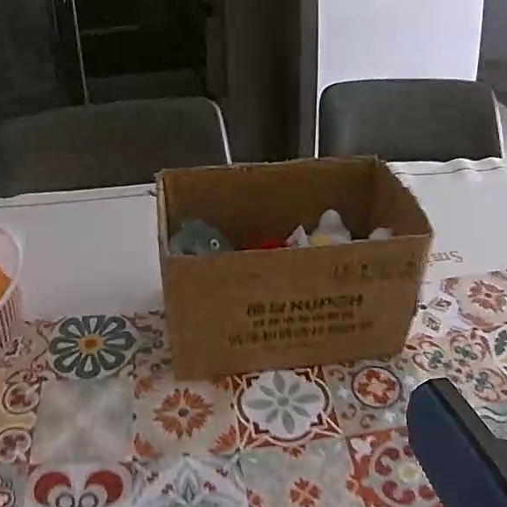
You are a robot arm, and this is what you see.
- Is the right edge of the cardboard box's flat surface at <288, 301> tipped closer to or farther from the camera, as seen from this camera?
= Farther.
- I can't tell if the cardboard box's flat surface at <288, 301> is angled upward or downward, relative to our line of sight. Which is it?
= Down.
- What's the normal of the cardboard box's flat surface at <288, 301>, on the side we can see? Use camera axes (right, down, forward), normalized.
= x=0.14, y=0.60, z=-0.79
